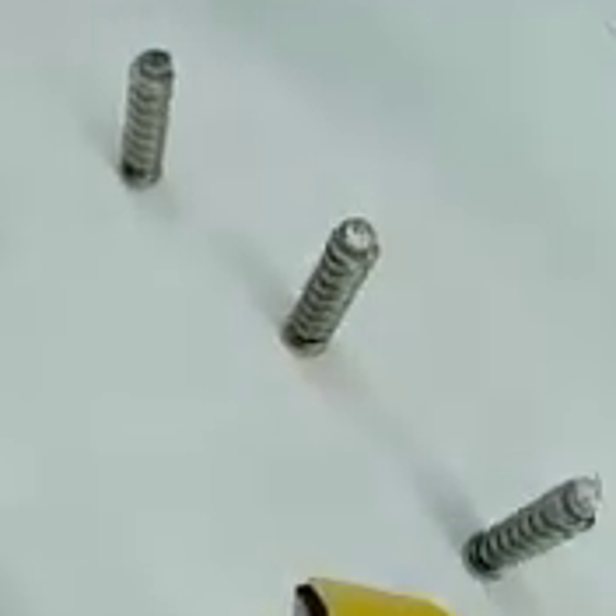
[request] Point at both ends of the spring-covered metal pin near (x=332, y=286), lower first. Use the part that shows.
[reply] (x=296, y=348) and (x=367, y=223)
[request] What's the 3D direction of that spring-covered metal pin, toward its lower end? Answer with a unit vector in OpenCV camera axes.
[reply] [-0.30, 0.53, 0.79]
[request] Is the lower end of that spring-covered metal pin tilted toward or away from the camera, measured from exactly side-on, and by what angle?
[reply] 50 degrees away from the camera
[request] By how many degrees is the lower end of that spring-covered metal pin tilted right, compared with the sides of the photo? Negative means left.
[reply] -30
